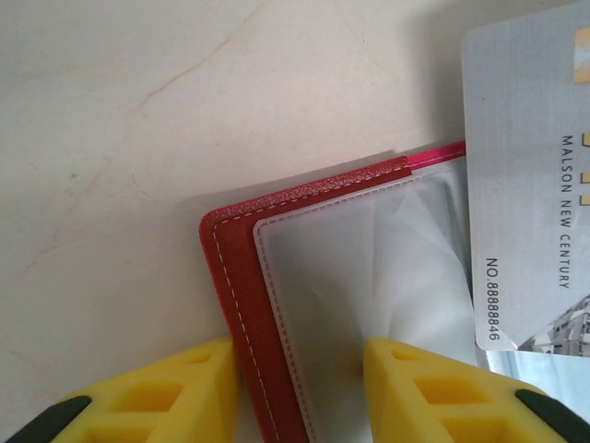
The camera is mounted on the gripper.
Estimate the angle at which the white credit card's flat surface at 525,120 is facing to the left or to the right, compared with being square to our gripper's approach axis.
24° left
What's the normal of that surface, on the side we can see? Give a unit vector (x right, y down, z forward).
(-0.41, 0.27, -0.87)
